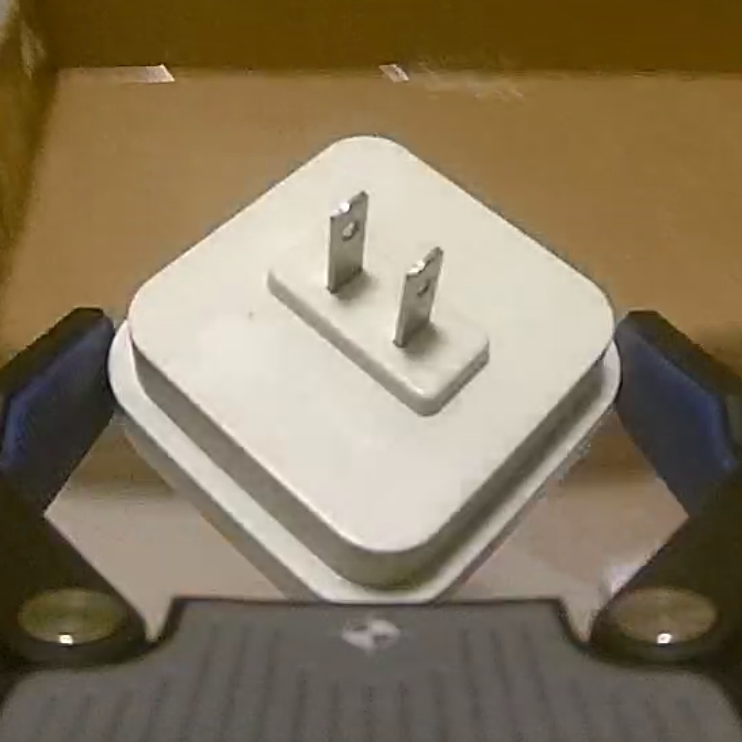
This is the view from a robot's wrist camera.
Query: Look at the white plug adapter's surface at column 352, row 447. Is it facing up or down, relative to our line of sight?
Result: up
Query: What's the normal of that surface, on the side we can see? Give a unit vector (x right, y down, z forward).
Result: [0.06, -0.56, -0.83]
